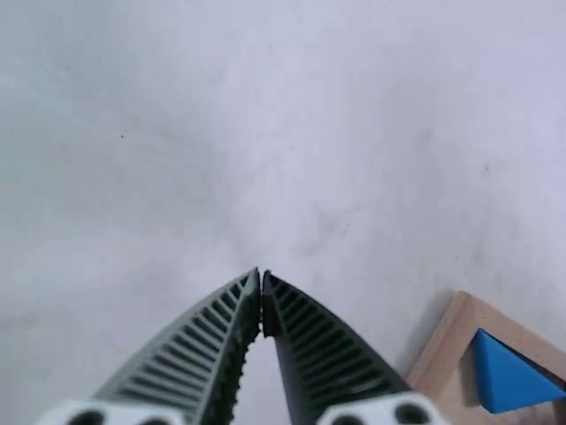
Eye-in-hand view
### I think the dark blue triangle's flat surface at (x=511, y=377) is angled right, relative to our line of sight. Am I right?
yes

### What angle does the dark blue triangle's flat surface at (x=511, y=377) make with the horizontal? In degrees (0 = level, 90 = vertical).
3 deg

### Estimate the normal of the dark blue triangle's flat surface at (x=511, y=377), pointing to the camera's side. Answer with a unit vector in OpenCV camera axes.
x=0.13, y=-0.06, z=-0.99

